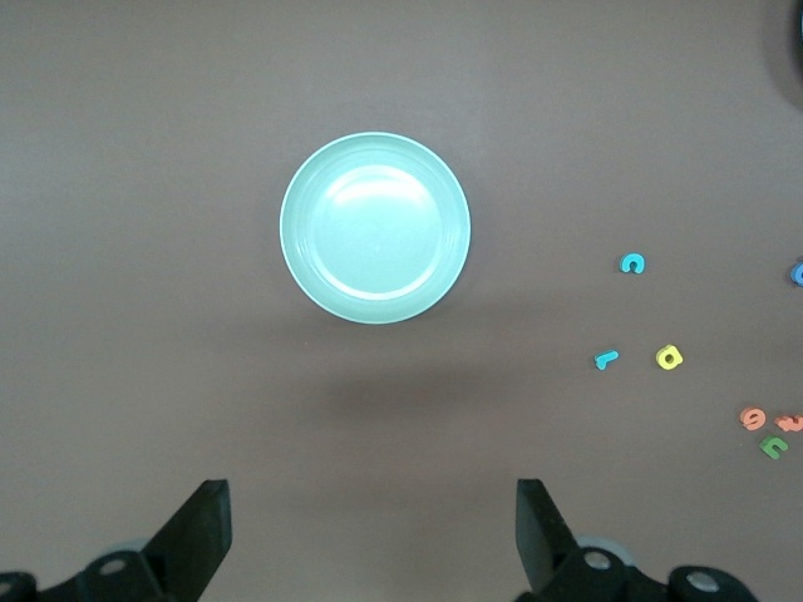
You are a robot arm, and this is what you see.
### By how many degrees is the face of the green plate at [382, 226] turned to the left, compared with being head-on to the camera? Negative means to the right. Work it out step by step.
Normal (right, down, forward): (0.00, 0.16, -0.99)
Result: 2

